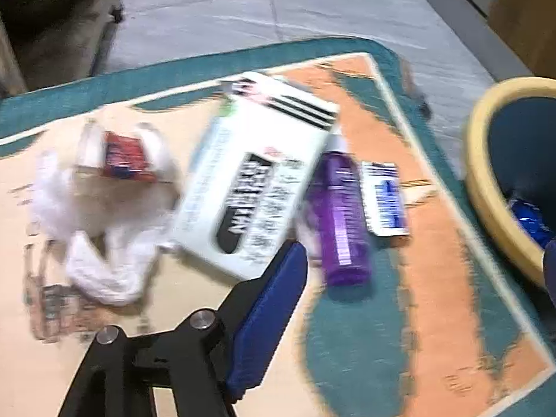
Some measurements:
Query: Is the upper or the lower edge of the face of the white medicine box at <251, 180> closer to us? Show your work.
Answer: Normal (right, down, forward): x=-0.10, y=-0.19, z=-0.98
Result: The lower edge
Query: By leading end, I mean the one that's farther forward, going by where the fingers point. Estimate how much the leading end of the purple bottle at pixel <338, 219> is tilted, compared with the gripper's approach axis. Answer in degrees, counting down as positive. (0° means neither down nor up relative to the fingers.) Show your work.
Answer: Ends: upper <331, 151>; lower <348, 286>
Axis, lower to upper (right, down, forward): x=-0.02, y=-0.88, z=0.48
Fingers: x=0.35, y=-0.41, z=0.84
Result: -39
